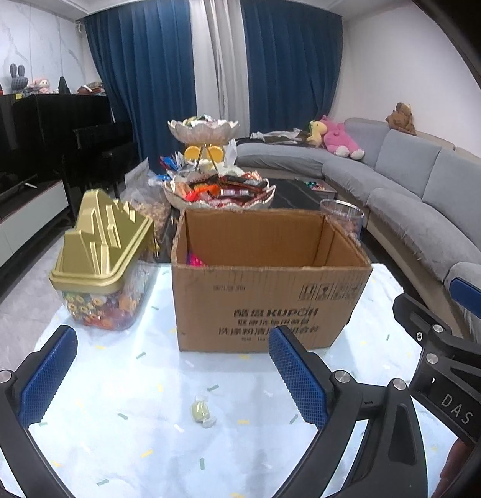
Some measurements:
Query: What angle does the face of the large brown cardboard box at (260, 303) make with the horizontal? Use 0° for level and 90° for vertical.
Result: 90°.
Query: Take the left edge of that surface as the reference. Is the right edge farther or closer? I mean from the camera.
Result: Farther.
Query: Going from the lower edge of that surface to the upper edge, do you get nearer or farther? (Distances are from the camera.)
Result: Nearer.
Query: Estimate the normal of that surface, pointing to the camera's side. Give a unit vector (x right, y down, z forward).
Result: (0.09, 0.54, -0.83)
